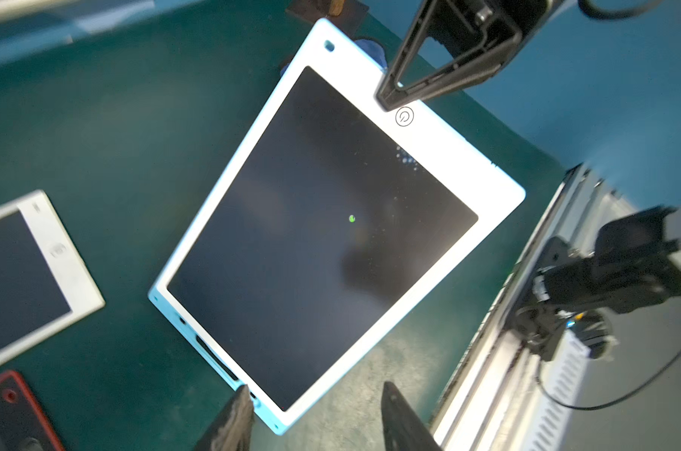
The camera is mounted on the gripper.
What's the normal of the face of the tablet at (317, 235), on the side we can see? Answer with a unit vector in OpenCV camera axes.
[-0.17, 0.14, -0.98]

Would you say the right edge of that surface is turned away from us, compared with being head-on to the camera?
No.

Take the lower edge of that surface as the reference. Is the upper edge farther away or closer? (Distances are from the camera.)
Closer.

